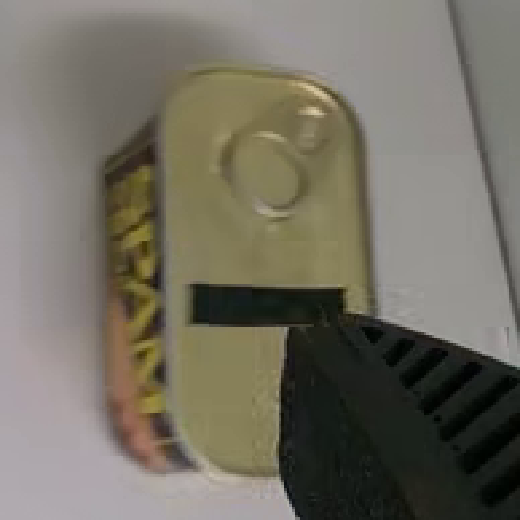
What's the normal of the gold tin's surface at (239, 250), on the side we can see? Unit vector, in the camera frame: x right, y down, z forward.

(0.44, -0.19, -0.88)

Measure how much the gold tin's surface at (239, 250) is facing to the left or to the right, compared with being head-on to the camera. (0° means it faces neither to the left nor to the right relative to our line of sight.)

25° to the right

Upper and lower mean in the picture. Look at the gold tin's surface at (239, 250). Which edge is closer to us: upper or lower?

The lower edge

